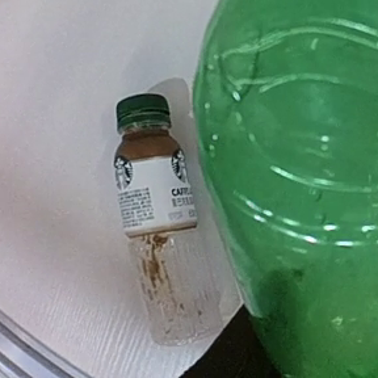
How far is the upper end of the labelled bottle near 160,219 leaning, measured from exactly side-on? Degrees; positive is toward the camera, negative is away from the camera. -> -3
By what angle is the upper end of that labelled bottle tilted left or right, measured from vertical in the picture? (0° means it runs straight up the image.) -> left by 12°
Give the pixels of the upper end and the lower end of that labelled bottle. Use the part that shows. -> 140,94 and 192,341
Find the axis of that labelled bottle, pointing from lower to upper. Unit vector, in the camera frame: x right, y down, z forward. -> x=-0.19, y=-0.98, z=0.10
